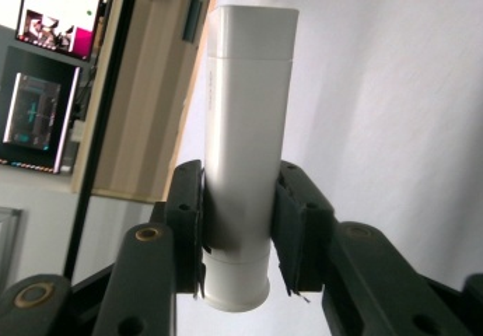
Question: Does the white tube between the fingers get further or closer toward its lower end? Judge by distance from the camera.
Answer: Further

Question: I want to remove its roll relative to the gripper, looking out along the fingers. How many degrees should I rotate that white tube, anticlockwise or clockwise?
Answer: Turn it anticlockwise by 3°

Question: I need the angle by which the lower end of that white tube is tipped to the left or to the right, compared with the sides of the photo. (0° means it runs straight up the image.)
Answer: To the left by 5°

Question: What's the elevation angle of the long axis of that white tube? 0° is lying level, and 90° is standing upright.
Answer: 14°

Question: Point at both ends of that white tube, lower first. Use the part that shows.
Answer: (228, 311) and (258, 6)

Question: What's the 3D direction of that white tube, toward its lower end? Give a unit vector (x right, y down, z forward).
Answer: (-0.09, 0.95, 0.31)

